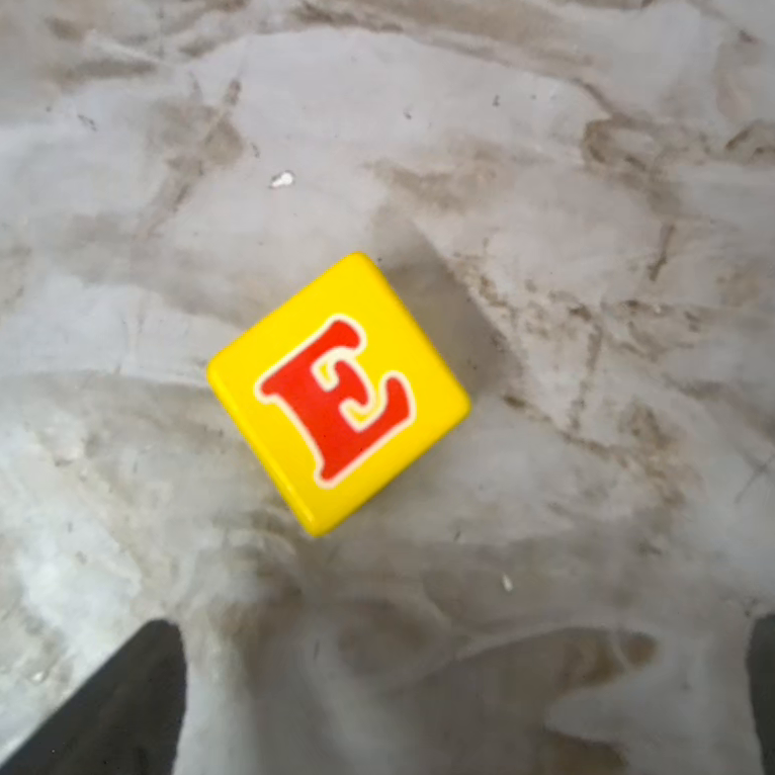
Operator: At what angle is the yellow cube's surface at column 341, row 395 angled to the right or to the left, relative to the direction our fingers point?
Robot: 6° to the right
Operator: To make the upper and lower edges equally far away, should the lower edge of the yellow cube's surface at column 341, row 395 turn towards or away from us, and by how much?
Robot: turn it 1° away from us
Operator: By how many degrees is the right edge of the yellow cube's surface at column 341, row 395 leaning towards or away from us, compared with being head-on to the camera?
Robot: 6° towards us
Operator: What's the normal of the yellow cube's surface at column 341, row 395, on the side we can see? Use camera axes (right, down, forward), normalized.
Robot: (-0.04, -0.03, -1.00)
